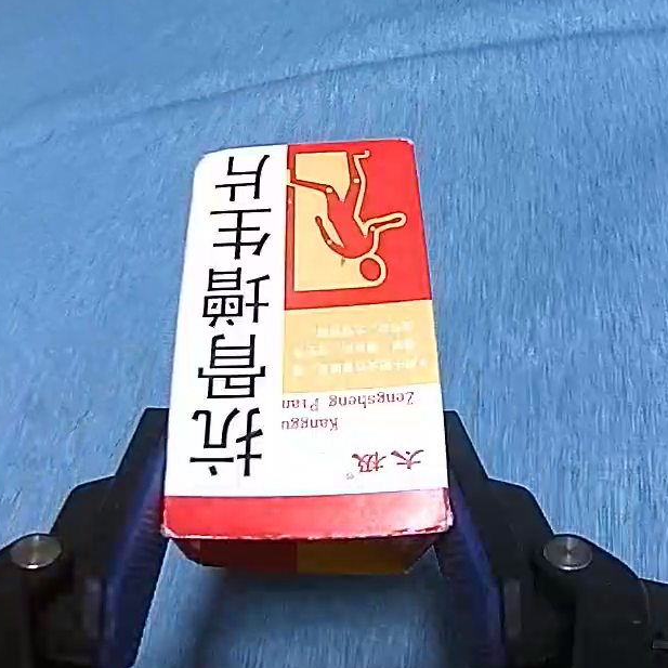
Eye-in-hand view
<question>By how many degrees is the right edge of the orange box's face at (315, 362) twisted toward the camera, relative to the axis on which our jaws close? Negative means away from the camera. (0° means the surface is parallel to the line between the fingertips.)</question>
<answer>6</answer>
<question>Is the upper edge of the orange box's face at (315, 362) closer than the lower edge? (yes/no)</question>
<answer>no</answer>
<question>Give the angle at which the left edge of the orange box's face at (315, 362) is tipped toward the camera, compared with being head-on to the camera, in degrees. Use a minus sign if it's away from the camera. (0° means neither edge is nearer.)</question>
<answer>-4</answer>
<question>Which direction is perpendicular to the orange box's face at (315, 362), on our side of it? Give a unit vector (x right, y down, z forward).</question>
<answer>(-0.05, -0.42, -0.91)</answer>
